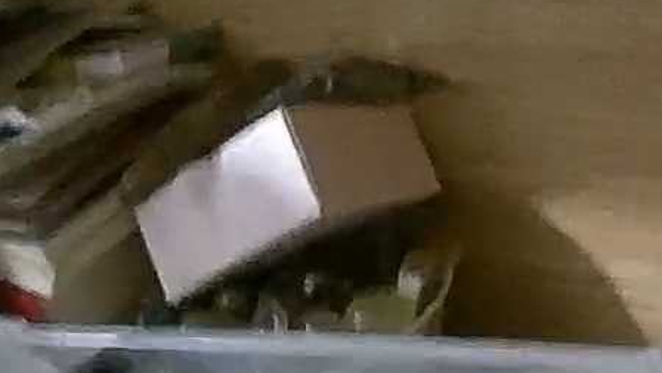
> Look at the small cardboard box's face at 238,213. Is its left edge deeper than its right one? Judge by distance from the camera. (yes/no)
Yes
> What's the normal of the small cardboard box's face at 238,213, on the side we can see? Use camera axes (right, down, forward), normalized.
x=-0.53, y=0.19, z=-0.82
